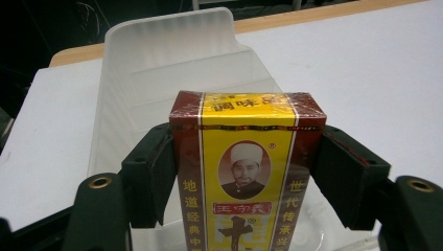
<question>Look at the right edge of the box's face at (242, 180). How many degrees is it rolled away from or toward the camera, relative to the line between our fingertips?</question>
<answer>0°.</answer>
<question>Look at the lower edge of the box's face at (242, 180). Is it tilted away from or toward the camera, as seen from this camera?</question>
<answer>Away.</answer>
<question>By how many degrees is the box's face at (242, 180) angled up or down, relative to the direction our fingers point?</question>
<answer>9° down.</answer>
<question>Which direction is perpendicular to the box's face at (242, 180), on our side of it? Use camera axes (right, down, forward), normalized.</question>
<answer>(0.00, 0.45, -0.89)</answer>
